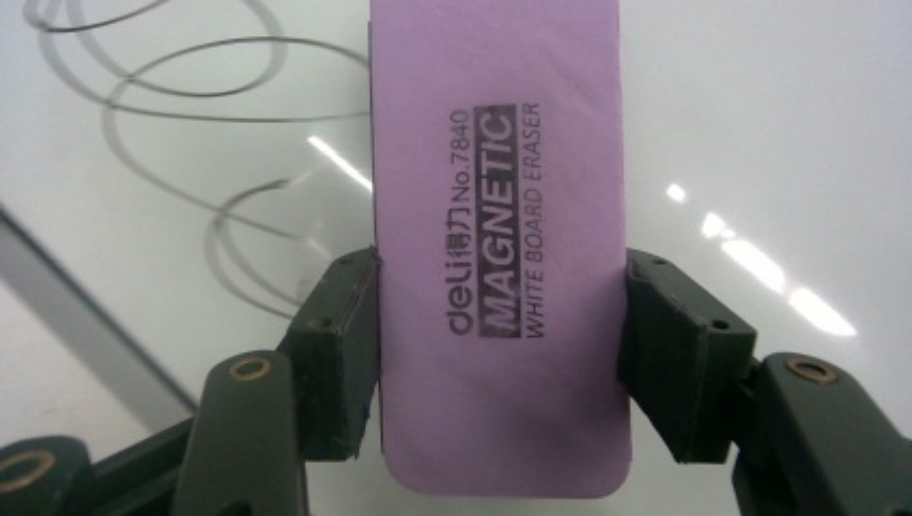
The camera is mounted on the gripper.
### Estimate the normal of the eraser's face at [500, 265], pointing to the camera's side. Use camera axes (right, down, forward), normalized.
(-0.04, 0.05, -1.00)

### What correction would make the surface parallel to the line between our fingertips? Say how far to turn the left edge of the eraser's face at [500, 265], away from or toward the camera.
Turn it toward the camera by 3°

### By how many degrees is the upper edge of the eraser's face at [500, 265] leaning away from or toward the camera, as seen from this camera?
Toward the camera by 4°

